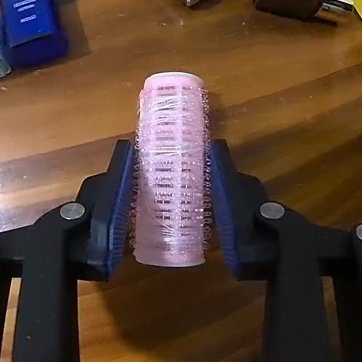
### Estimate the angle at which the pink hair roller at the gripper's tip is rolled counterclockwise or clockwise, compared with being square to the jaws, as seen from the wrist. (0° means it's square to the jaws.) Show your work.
Ends: upper (172, 72); lower (173, 266)
Axis, lower to upper (right, down, forward): [-0.01, -1.00, 0.07]
Fingers: [-0.05, -0.58, 0.81]
Result: 0°

